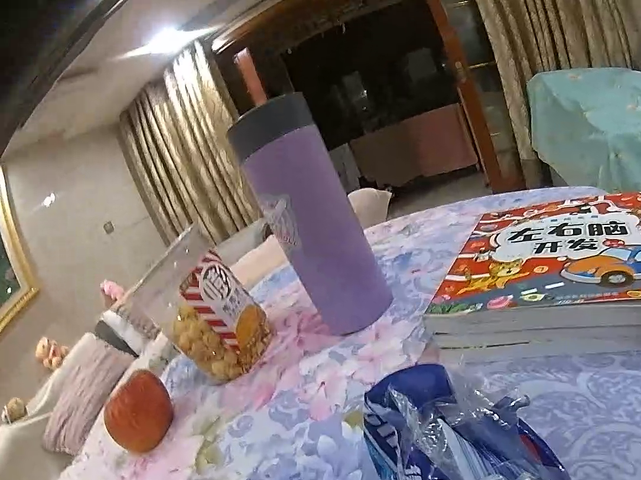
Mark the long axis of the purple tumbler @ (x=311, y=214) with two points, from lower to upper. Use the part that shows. (x=368, y=326) and (x=260, y=104)
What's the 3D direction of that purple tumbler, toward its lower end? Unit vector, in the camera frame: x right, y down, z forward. [0.46, 0.87, 0.15]
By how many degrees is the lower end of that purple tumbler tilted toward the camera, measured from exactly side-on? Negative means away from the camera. -5
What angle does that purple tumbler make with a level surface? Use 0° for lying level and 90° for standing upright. 88 degrees
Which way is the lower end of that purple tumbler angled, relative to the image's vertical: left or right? Right
